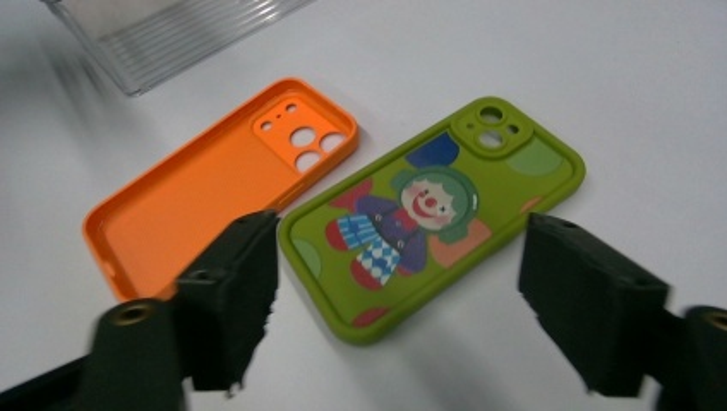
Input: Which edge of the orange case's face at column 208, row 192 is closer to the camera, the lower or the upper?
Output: lower
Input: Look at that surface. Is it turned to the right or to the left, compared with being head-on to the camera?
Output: left
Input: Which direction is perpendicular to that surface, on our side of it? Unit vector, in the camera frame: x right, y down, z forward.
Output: x=-0.11, y=-0.50, z=-0.86
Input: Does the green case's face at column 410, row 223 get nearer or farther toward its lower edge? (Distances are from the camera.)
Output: nearer
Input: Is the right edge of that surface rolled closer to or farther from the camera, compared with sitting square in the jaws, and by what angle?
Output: 7° closer
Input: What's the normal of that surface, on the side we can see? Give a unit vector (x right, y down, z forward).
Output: x=-0.11, y=-0.50, z=-0.86
